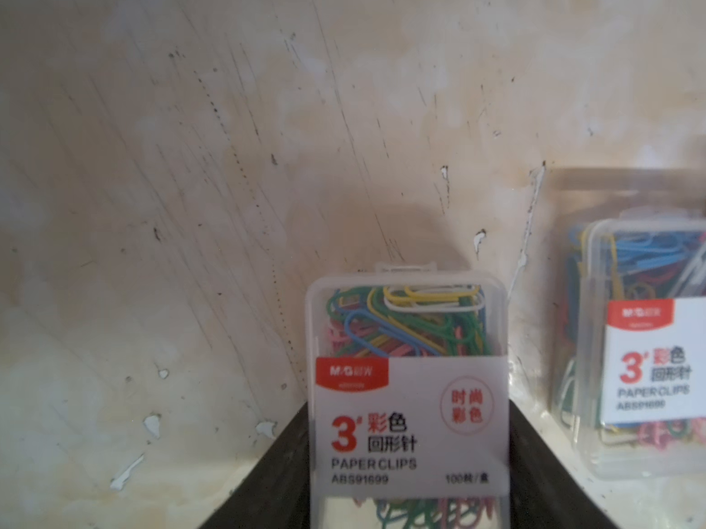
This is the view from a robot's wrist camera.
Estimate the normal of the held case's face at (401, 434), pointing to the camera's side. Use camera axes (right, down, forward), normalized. x=-0.16, y=0.05, z=-0.99
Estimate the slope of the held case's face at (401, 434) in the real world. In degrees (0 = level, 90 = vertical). 9 degrees
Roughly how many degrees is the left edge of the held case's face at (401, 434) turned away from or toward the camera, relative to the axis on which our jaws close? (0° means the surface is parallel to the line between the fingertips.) 0 degrees
